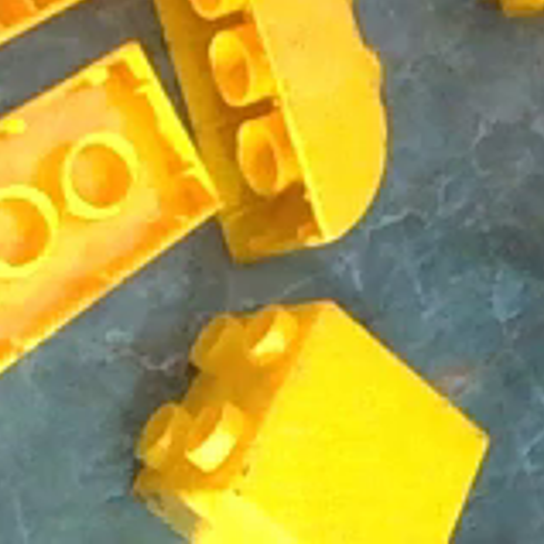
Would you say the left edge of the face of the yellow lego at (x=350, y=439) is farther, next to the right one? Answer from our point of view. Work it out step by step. Normal (right, down, forward): (0.52, -0.09, -0.85)
Result: no
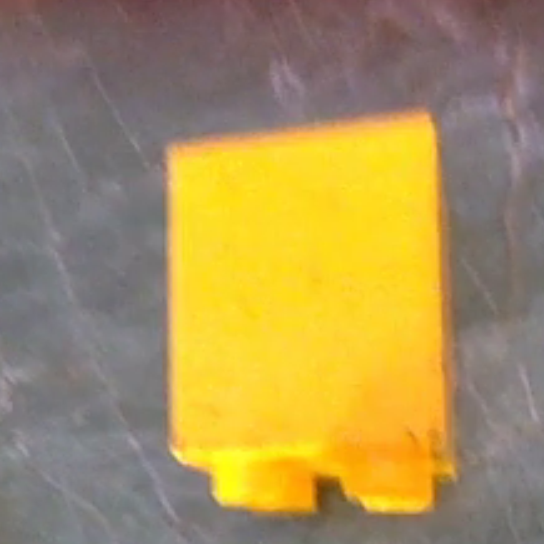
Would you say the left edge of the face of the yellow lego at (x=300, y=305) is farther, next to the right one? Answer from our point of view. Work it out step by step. Normal (right, down, forward): (-0.24, -0.29, -0.93)
Result: yes
